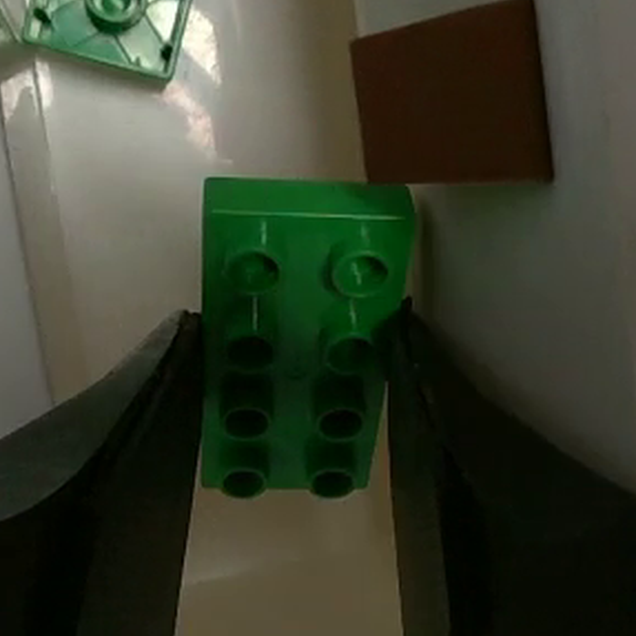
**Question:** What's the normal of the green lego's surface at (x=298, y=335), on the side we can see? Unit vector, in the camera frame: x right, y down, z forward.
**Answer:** x=0.05, y=0.64, z=-0.77

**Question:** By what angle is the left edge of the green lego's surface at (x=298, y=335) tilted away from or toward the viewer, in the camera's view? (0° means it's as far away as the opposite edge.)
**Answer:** toward the viewer by 2°

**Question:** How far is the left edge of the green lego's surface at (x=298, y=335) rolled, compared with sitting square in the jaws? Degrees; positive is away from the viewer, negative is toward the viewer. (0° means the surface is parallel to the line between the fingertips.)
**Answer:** -4

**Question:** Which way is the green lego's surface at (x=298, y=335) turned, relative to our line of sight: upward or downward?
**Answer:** downward

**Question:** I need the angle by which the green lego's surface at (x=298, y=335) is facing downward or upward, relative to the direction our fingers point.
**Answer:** upward by 17°

